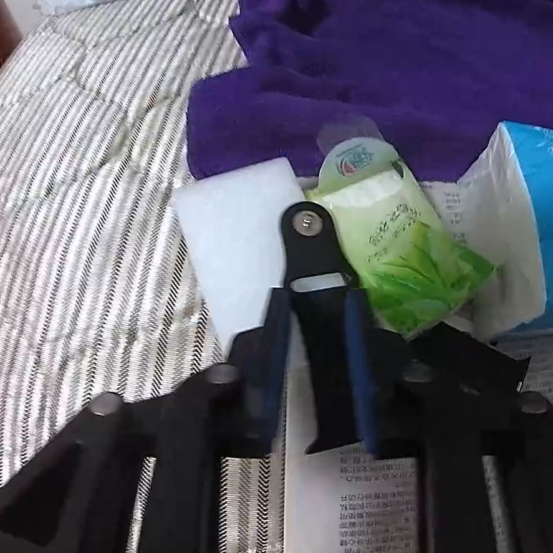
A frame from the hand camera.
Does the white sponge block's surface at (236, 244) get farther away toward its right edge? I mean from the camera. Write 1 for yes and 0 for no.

0

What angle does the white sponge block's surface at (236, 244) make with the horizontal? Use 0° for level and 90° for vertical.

4°

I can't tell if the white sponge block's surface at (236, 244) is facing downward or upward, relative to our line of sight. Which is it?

up

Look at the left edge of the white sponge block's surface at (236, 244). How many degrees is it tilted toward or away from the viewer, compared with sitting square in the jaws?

2° away

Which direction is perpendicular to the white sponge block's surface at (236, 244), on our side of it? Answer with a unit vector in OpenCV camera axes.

[-0.12, -0.33, -0.94]

